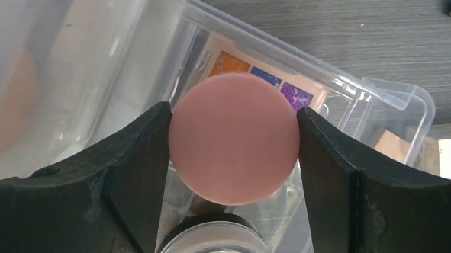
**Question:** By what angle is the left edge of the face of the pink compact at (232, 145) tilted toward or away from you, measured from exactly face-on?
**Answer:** 1 degree away from me.

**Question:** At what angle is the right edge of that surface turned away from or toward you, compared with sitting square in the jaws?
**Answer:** 0 degrees.

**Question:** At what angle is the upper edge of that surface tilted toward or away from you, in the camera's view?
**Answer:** 4 degrees toward me.

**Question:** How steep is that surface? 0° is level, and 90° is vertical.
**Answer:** 11 degrees.

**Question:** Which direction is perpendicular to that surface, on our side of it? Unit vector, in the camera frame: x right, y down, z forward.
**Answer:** [-0.04, 0.02, -1.00]

